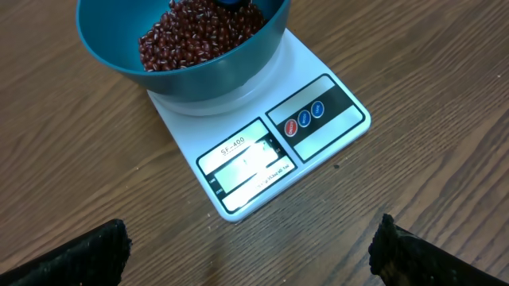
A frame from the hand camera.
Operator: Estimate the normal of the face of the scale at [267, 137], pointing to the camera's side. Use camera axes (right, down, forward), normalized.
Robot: (-0.10, -0.30, -0.95)
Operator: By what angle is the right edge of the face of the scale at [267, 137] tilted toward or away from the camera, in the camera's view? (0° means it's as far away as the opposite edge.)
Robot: 3 deg toward.
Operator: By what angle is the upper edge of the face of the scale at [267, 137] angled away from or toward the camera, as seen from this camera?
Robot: 19 deg away.
